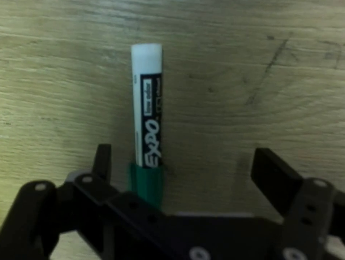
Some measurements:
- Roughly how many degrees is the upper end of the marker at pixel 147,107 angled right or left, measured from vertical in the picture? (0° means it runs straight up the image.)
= Left by 1°.
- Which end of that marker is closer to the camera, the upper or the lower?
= The upper end.
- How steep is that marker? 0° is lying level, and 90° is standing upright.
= 3°.
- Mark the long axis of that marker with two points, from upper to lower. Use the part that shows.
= 146,43 and 148,168
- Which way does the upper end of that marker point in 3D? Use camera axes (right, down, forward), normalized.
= [0.01, -0.95, -0.31]
